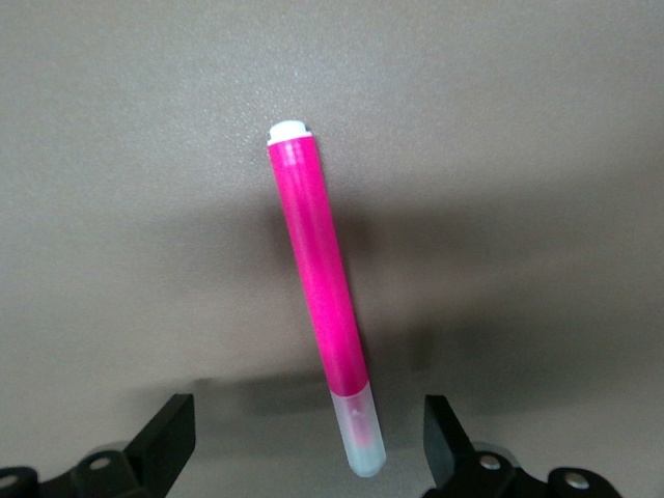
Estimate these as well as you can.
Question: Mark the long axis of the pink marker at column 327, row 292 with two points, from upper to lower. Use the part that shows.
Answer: column 287, row 120 and column 370, row 476

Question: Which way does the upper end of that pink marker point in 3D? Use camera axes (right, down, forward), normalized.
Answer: [-0.21, -0.95, -0.24]

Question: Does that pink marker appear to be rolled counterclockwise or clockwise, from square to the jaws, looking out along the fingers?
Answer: Counterclockwise

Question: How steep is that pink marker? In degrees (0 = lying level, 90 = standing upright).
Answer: 1 degree

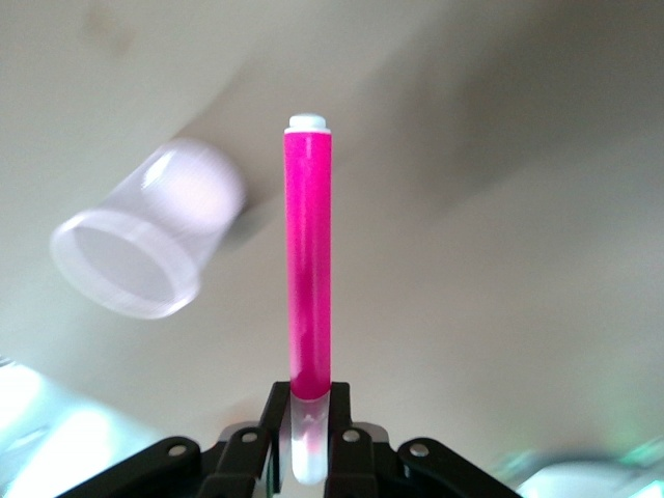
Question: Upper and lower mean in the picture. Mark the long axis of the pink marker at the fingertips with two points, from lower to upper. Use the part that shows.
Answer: column 309, row 483 and column 308, row 114

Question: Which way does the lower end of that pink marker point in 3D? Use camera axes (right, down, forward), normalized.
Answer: [-0.02, 0.95, 0.30]

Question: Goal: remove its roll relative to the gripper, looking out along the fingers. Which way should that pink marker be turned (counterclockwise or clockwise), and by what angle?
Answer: Turn it counterclockwise by 2 degrees

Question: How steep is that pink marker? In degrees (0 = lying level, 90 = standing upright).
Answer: 26 degrees

